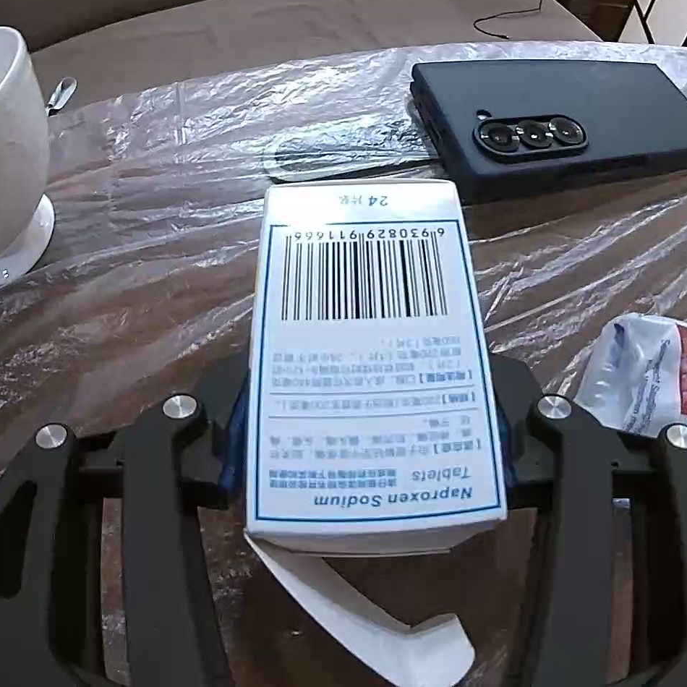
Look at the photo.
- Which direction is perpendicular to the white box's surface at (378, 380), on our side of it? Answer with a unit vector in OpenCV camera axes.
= [-0.01, -0.36, -0.93]
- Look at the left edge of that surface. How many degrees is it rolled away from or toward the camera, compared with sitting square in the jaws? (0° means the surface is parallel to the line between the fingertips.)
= toward by 1 degree
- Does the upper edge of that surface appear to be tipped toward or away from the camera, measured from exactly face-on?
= away
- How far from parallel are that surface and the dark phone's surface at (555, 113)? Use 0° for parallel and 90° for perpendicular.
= 3 degrees
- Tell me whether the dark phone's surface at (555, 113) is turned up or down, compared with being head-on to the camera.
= up
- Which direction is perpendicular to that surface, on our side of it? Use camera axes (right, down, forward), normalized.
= [0.03, -0.32, -0.95]
